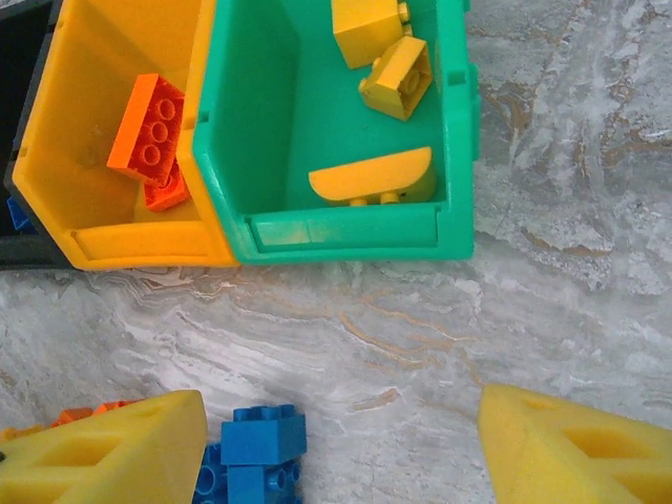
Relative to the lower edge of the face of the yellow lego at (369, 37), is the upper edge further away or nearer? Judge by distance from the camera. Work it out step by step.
Normal (right, down, forward): x=-0.01, y=0.95, z=-0.30
Result: nearer
